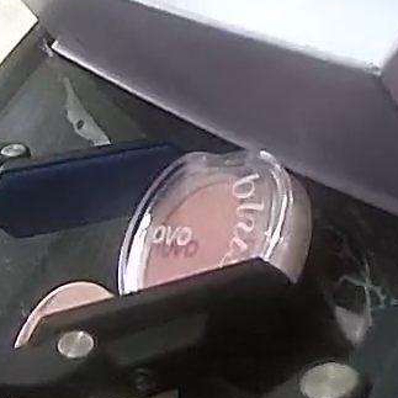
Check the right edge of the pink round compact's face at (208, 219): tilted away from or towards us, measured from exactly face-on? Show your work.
Normal (right, down, forward): [-0.66, -0.48, -0.57]
Result: towards
